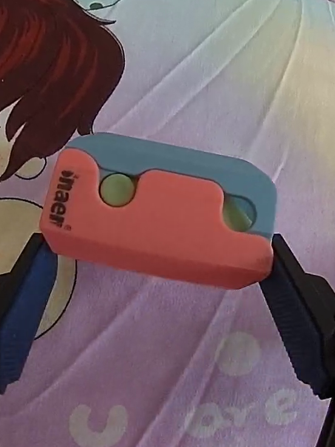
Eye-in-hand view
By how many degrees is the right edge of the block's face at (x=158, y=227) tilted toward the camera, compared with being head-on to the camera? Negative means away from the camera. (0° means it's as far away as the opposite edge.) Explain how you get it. Normal (right, down, forward): (0.10, -0.25, -0.96)
Result: -4
